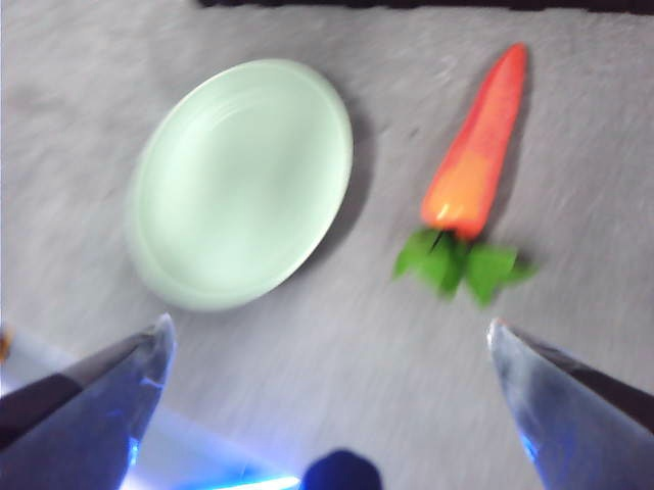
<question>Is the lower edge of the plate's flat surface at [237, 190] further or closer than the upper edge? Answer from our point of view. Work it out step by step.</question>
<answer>Normal (right, down, forward): [-0.40, -0.25, -0.88]
Result: Closer</answer>
